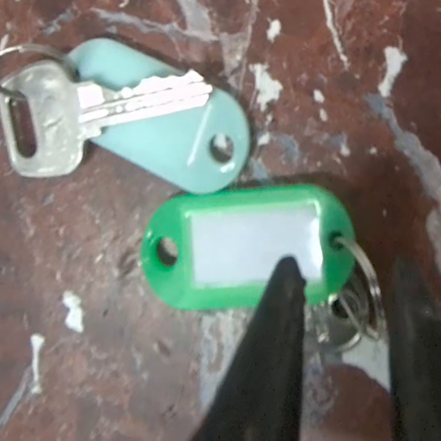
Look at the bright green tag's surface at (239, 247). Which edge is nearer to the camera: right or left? Right
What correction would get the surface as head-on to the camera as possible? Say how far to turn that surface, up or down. Turn it up by 19 degrees
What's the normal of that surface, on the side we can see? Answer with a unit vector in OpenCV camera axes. [-0.42, 0.25, -0.87]
